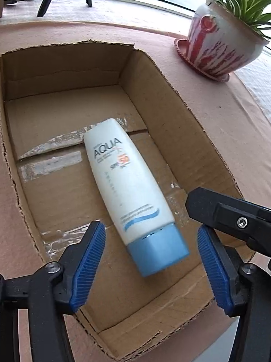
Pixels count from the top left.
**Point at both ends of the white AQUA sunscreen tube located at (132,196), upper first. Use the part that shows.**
(97,123) and (168,267)

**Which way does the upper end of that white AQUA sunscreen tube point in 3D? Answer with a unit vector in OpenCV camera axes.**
x=-0.42, y=-0.84, z=0.35

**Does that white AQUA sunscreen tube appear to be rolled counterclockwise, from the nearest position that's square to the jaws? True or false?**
True.

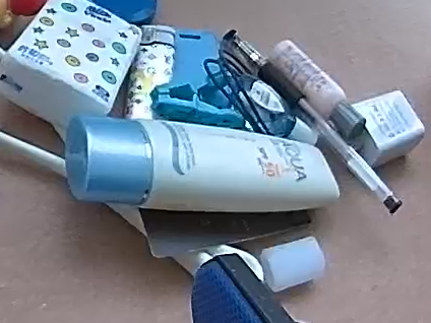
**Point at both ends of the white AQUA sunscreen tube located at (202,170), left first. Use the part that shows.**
(63,155) and (340,183)

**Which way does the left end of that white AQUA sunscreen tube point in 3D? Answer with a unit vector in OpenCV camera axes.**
x=-0.86, y=-0.10, z=-0.51

